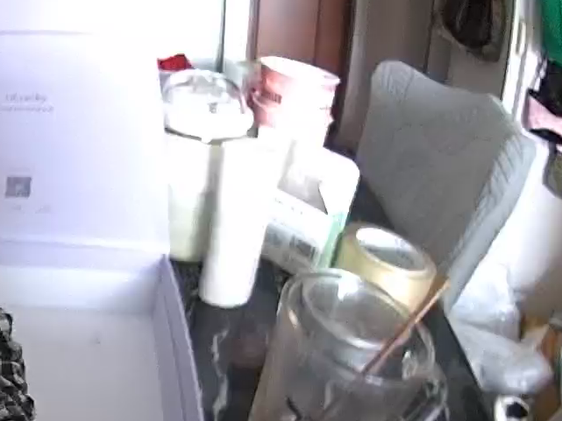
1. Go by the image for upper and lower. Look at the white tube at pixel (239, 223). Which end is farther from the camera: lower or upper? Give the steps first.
Ends: upper (251, 137); lower (223, 308)
Axis, lower to upper (right, down, forward): [0.20, -0.91, -0.36]
Result: Lower.
